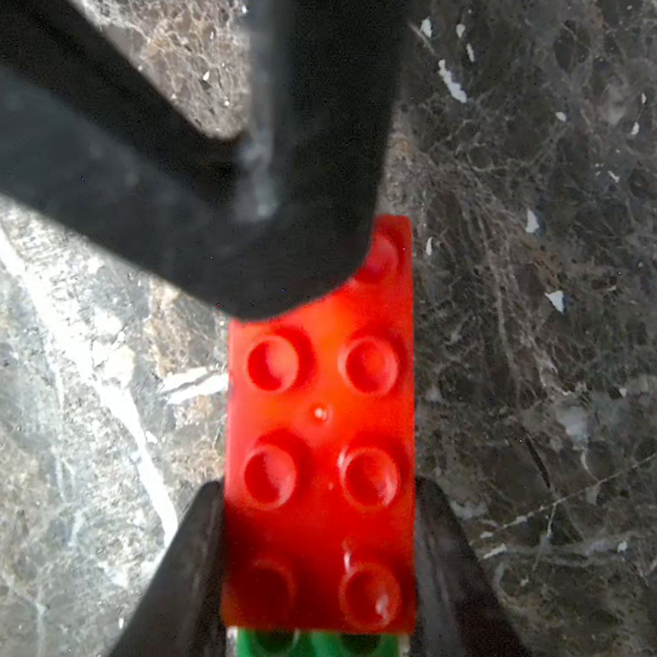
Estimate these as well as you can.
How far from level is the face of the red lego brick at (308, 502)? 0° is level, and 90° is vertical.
8 deg
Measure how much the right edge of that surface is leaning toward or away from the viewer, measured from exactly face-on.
toward by 4 deg
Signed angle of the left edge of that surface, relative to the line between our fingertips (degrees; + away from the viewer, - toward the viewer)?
4
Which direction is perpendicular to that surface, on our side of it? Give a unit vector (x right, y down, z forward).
(-0.03, 0.01, -1.00)
